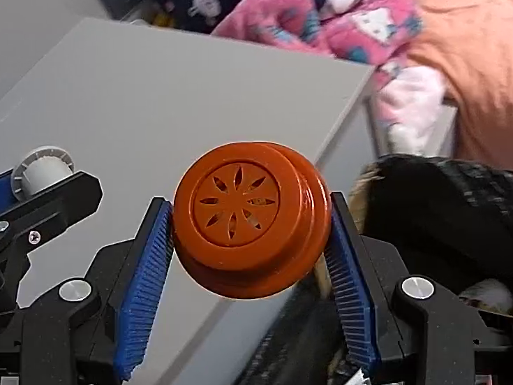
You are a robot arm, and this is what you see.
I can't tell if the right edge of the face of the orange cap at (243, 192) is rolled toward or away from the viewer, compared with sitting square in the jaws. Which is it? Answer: toward
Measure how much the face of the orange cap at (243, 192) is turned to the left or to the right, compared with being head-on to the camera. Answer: left by 18°
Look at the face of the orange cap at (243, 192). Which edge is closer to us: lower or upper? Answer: lower
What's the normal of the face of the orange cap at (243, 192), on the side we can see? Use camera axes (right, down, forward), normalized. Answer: [-0.26, -0.35, -0.90]
